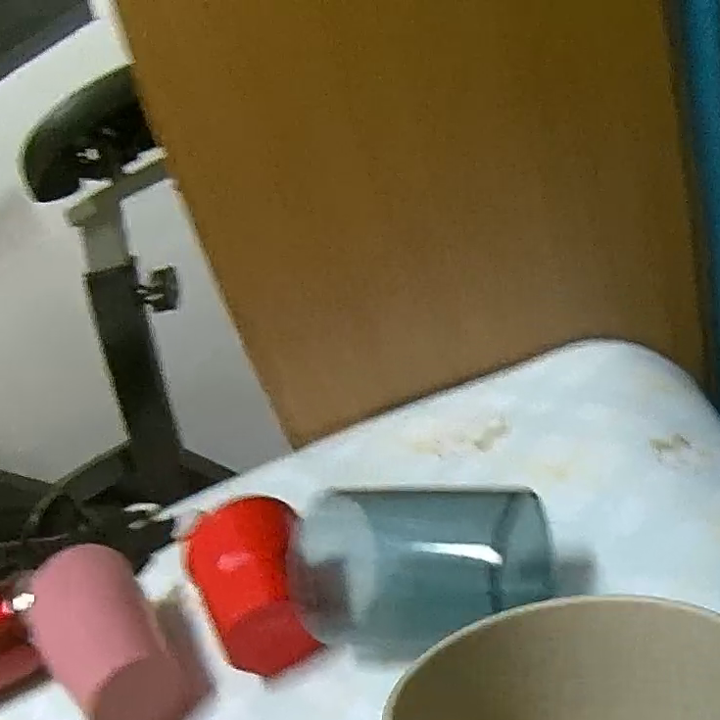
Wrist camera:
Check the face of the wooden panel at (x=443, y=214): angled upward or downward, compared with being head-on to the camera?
Down.

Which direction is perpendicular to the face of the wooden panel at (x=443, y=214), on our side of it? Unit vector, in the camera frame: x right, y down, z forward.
x=-0.09, y=0.44, z=-0.90

